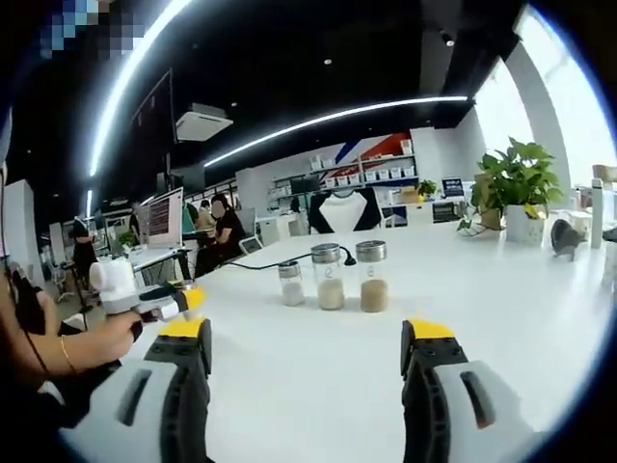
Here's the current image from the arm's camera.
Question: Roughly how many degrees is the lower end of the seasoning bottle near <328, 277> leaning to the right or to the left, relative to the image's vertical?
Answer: 7° to the right

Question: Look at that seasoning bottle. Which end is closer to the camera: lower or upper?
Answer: The upper end

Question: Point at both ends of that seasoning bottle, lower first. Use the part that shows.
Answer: <332, 310> and <324, 243>

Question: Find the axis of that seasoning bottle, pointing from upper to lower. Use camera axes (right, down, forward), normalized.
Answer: (0.14, 0.98, 0.14)

